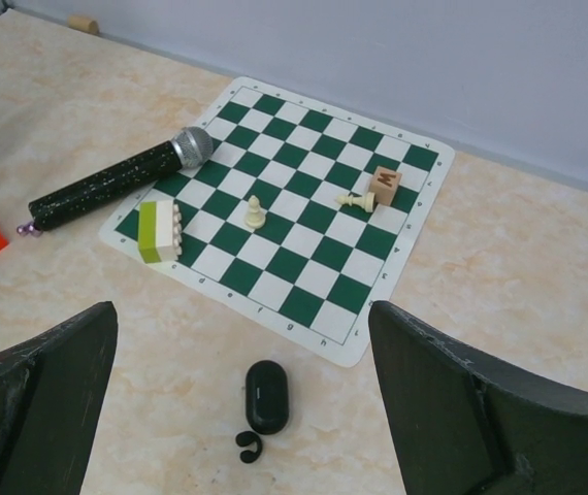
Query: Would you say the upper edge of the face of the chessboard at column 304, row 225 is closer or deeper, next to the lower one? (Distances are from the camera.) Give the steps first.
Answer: Normal (right, down, forward): [0.02, -0.53, -0.84]
Result: Deeper.
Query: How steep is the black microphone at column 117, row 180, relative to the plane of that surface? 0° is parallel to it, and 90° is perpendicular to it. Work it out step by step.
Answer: Ends: right column 210, row 138; left column 14, row 227
Axis, left to right (right, down, forward): [0.86, -0.44, 0.25]
Other normal: [0.02, -0.53, -0.84]
Result: 3 degrees.
